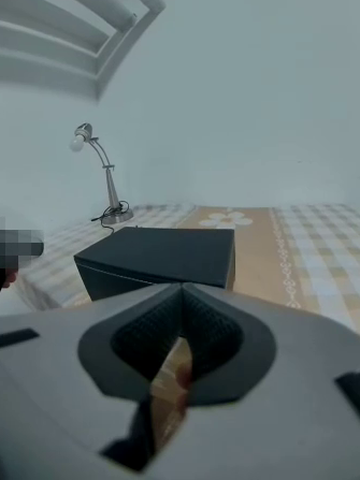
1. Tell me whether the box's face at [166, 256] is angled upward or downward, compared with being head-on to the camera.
Up.
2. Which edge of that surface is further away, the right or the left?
Left.
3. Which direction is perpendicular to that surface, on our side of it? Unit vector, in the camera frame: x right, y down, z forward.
(-0.13, -0.89, -0.43)
